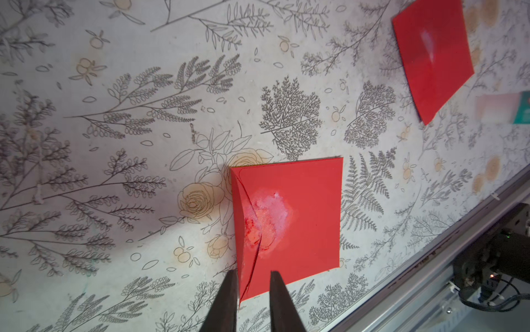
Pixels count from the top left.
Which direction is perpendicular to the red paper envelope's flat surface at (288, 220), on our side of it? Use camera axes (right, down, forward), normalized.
[0.40, 0.10, -0.91]
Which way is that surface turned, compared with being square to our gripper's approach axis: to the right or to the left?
right
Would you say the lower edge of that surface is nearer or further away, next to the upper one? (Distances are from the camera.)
further away
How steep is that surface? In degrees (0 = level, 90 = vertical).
2°
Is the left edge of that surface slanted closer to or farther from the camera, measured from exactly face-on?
closer
